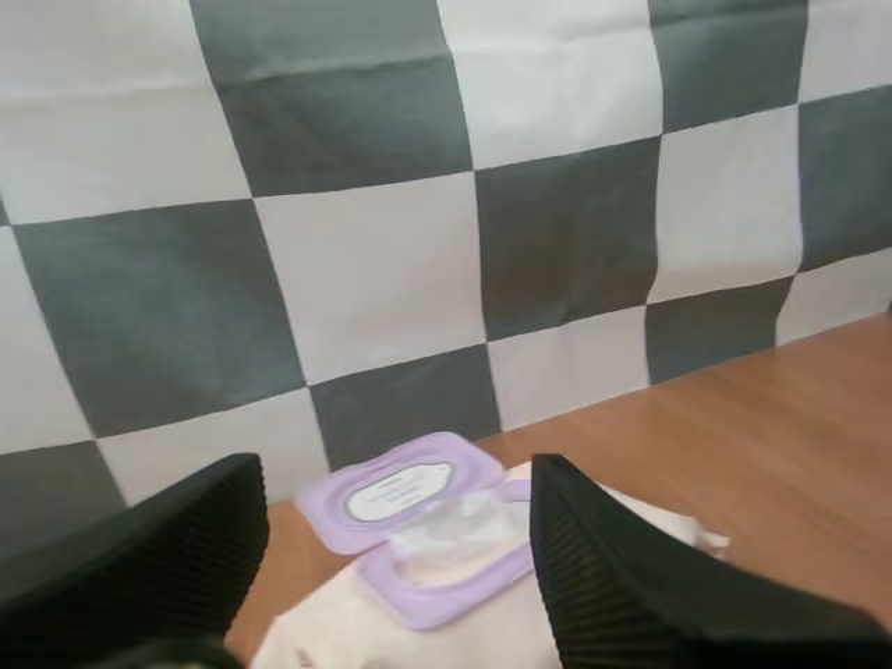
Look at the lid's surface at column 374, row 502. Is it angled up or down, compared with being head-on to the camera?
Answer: up
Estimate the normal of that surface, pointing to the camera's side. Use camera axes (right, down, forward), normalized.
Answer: x=-0.02, y=-0.94, z=-0.33
